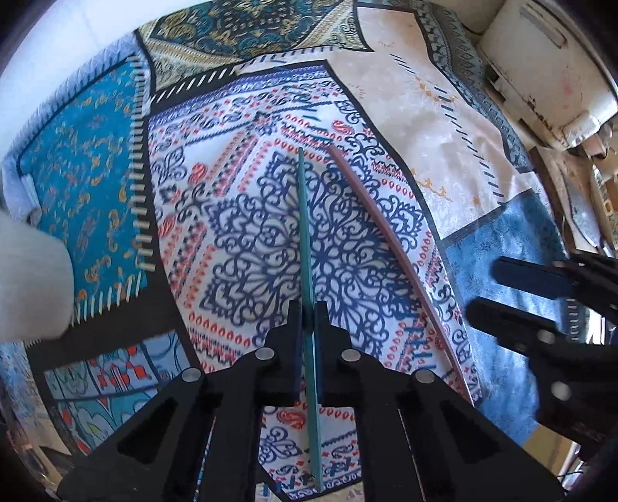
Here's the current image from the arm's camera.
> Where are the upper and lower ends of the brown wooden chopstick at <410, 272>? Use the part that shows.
<328, 145> and <471, 406>
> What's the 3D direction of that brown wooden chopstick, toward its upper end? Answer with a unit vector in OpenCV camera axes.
(-0.51, -0.85, 0.09)
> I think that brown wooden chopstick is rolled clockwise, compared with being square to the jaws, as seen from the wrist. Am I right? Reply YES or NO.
NO
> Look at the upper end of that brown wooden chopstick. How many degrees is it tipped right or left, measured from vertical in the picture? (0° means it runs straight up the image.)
29° left
